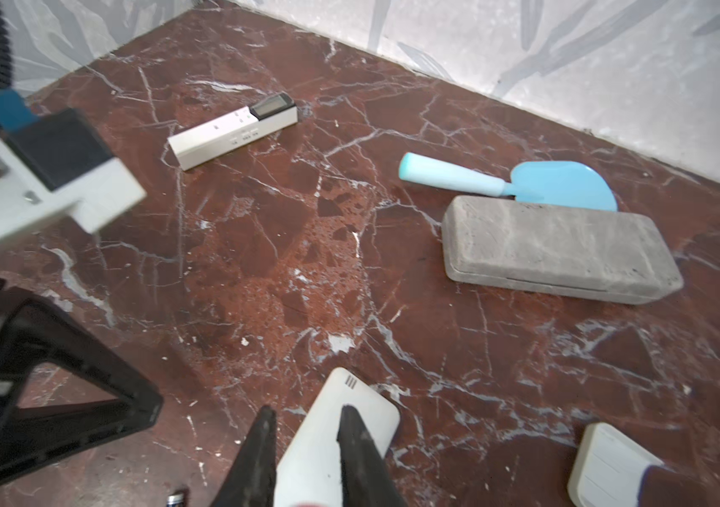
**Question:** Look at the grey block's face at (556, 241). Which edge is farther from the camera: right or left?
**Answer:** Right

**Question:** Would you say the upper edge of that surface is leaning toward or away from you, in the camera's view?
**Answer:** Away

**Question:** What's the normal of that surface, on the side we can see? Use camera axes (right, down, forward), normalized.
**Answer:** (0.13, -0.49, -0.86)

